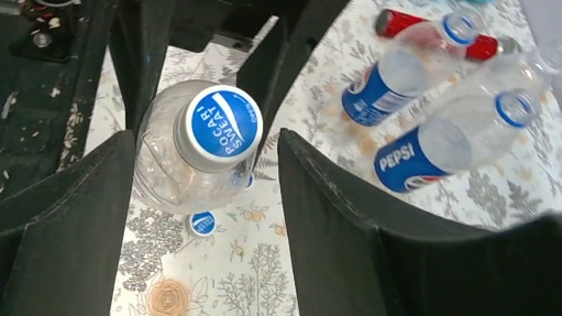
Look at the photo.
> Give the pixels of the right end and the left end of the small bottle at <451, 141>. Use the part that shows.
<533, 99> and <378, 178>
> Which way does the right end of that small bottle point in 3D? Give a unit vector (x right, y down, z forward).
x=0.50, y=-0.38, z=-0.78
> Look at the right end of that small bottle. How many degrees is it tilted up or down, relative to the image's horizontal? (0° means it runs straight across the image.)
27° up.
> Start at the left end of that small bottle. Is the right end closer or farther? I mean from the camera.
Closer.
